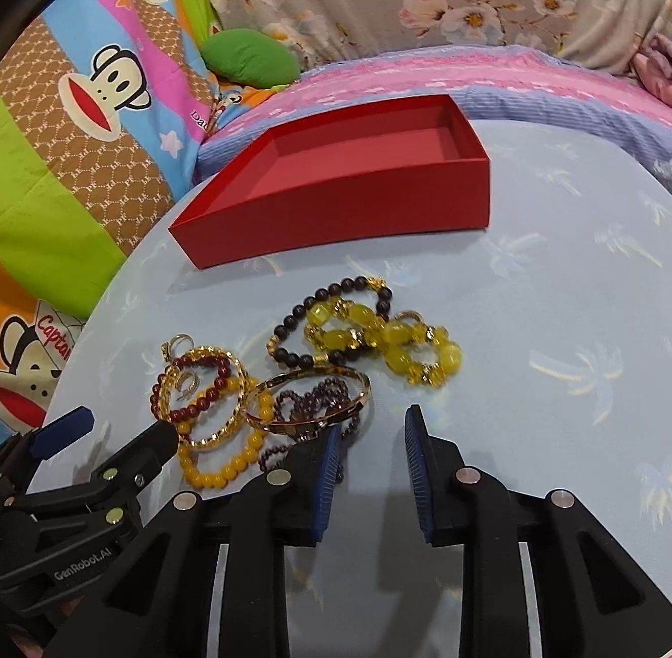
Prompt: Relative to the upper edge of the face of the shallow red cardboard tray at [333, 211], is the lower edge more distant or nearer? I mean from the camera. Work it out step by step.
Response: Normal (right, down, forward): x=-0.13, y=0.82, z=-0.55
Result: more distant

